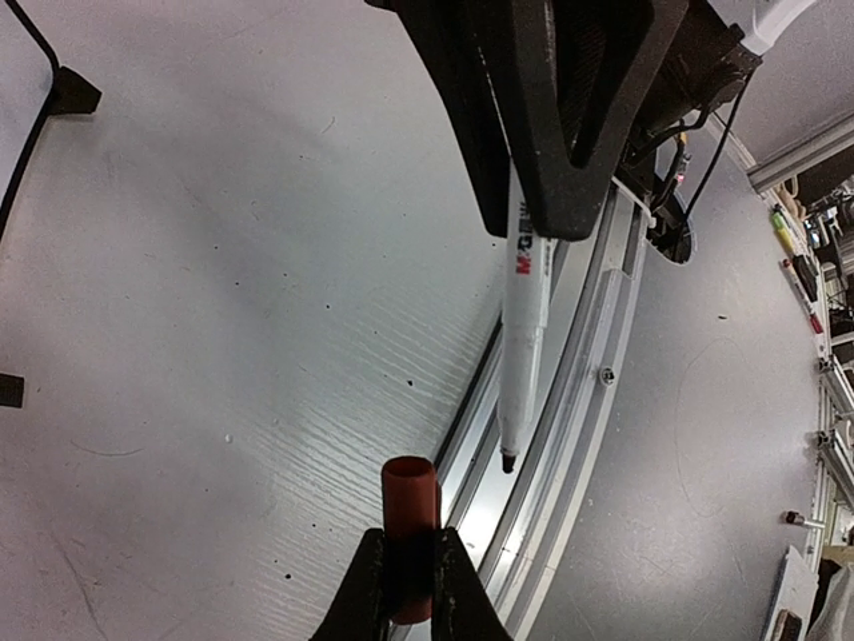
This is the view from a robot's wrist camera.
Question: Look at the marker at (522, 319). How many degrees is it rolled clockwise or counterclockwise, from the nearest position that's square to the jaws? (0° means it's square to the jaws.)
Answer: clockwise by 2 deg

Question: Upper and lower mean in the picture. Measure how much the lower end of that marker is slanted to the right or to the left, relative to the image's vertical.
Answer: to the left by 3 deg

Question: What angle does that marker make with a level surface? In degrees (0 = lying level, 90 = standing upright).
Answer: 22 deg

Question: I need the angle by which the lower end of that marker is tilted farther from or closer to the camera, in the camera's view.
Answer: farther from the camera by 6 deg

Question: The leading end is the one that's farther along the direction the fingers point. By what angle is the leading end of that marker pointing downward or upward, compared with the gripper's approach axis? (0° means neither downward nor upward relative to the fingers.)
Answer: upward by 70 deg

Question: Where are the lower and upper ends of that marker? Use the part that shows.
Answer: (511, 472) and (525, 165)

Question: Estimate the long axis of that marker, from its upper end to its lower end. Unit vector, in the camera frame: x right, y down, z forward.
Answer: (-0.03, 0.99, 0.11)

